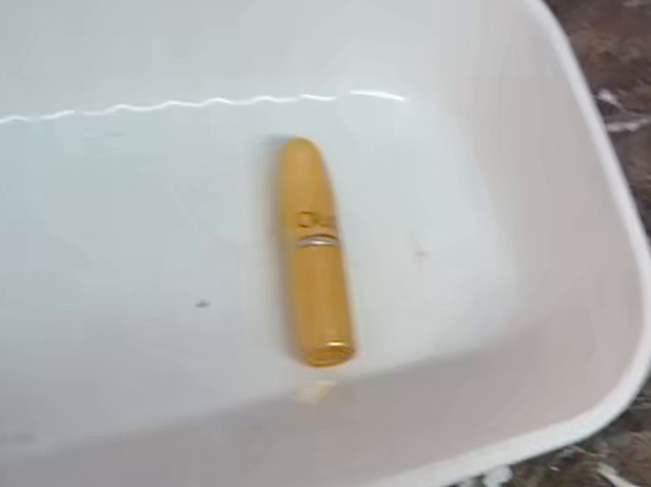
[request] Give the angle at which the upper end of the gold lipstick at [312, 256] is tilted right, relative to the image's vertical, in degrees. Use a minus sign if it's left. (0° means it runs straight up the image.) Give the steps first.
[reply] Ends: upper [295, 137]; lower [328, 369]
Result: -8
